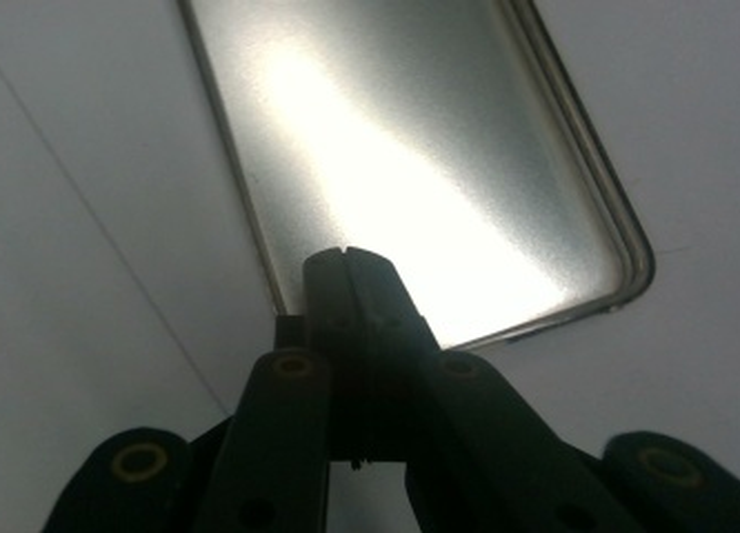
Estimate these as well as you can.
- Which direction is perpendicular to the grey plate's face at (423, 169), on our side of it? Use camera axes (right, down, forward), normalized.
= (0.03, -0.16, -0.99)
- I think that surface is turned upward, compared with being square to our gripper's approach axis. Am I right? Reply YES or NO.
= YES
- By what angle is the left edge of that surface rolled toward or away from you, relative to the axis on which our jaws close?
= 7° away
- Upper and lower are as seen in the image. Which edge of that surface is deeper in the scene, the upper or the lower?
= upper
